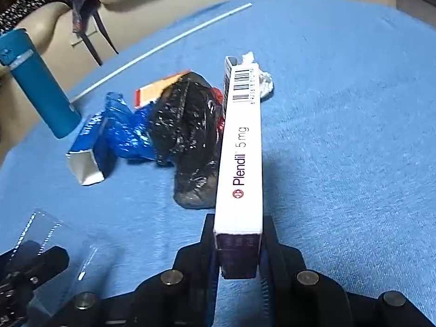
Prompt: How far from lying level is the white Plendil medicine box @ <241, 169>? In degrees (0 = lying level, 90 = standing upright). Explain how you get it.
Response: Ends: upper <245, 58>; lower <236, 279>
Axis, lower to upper (right, down, forward): (0.09, -0.76, 0.64)
Up: (-0.33, -0.66, -0.68)
Result: 2 degrees

